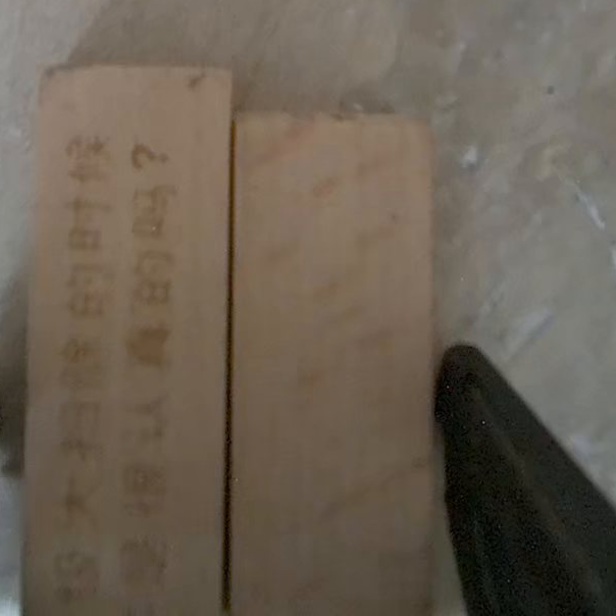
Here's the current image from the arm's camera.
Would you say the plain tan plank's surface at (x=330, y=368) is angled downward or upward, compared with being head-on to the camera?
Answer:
down
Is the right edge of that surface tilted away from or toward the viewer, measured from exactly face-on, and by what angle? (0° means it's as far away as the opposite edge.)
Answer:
away by 9°
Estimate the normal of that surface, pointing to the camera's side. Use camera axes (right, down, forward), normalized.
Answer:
[0.12, 0.34, -0.93]
